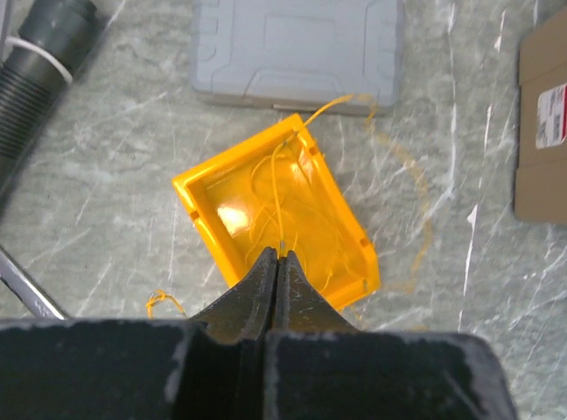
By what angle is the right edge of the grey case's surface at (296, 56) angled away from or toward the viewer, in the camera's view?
5° away from the viewer
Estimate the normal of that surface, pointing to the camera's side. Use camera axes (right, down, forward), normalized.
(0.05, 0.00, -1.00)
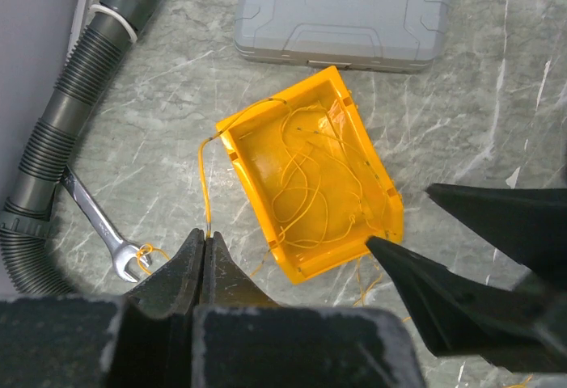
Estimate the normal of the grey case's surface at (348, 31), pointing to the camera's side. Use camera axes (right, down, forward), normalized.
(0.02, 0.05, -1.00)
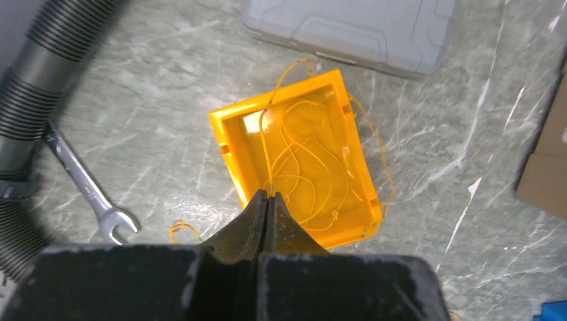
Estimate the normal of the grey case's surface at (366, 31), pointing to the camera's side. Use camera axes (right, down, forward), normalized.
(0.00, 0.17, -0.99)
